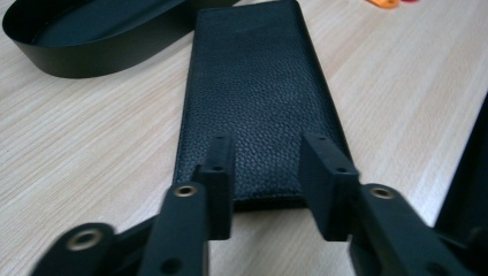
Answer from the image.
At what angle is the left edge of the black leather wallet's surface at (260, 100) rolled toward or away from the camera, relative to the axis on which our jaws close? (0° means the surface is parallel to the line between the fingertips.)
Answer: 4° away
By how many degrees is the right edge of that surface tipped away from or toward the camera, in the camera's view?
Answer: 1° toward
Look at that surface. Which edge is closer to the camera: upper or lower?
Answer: Lower
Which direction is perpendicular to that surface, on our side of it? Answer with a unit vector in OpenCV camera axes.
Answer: [-0.07, -0.56, -0.82]
